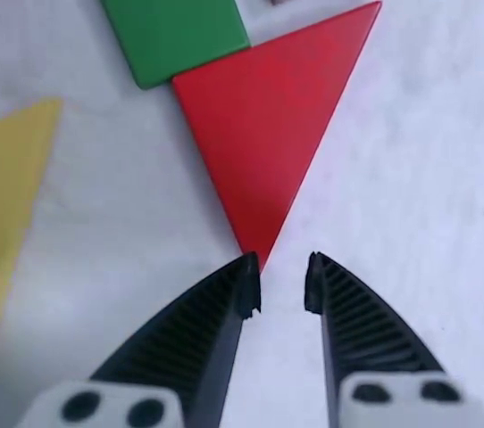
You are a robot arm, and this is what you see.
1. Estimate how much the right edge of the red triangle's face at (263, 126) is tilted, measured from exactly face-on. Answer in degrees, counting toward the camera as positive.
-4
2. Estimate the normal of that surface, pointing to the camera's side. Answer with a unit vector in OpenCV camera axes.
x=0.02, y=0.18, z=-0.98
